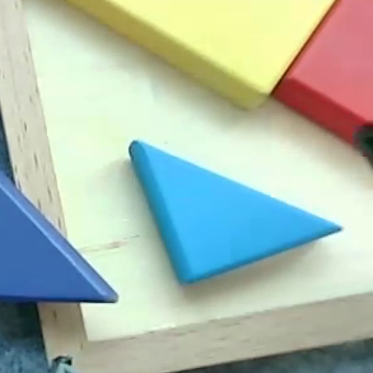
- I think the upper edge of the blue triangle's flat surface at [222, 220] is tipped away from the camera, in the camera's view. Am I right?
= Yes
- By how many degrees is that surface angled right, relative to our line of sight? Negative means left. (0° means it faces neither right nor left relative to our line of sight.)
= 18
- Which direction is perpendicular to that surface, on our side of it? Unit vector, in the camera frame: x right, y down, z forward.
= (0.25, -0.27, -0.93)
